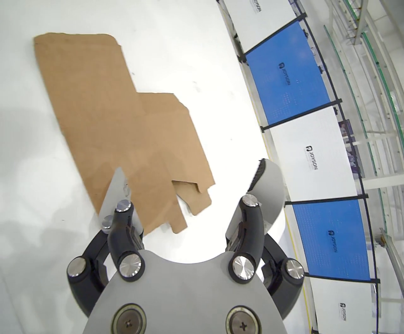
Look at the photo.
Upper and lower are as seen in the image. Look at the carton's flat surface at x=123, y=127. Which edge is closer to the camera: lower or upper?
lower

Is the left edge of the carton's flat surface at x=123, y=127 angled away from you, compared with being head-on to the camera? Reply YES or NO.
NO

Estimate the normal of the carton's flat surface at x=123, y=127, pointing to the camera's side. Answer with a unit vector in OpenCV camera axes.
(0.73, -0.22, -0.64)

